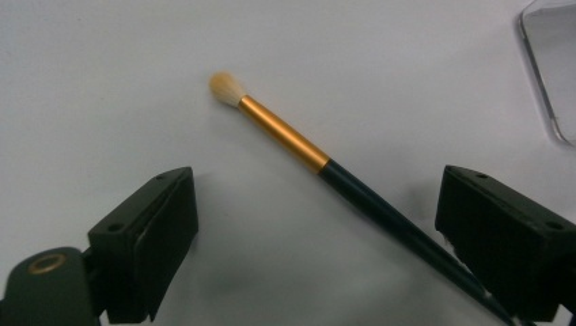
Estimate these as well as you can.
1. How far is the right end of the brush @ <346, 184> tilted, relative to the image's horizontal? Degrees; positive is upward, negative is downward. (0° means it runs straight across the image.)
-38
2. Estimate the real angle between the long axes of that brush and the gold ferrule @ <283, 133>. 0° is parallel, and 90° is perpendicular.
2°.
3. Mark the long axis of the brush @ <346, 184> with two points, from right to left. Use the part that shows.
<516, 319> and <211, 78>
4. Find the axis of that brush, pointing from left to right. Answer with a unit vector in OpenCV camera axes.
x=0.78, y=0.62, z=-0.02
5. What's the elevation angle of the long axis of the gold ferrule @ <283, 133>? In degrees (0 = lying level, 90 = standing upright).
0°.
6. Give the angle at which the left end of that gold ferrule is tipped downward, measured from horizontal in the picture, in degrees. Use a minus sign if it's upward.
-38
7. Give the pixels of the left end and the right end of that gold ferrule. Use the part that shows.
<241, 100> and <324, 165>
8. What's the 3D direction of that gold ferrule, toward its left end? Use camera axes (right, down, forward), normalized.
x=-0.78, y=-0.62, z=0.05
